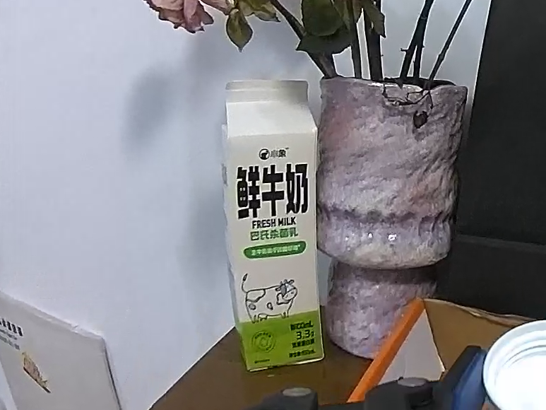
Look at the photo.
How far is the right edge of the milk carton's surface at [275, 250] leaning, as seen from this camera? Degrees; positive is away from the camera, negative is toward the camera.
10
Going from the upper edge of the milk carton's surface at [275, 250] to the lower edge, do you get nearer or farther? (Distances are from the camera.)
farther
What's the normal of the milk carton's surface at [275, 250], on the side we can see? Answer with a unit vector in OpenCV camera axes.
x=0.16, y=0.25, z=-0.96
